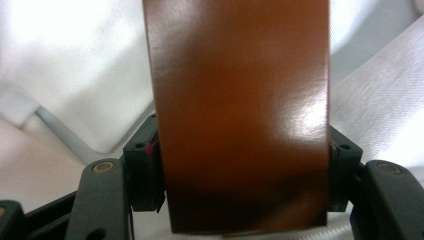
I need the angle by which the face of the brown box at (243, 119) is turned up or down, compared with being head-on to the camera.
10° down
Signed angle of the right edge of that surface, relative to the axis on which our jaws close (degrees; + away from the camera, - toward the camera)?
-3
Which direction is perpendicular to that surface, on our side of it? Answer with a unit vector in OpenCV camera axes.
(-0.06, 0.17, -0.98)
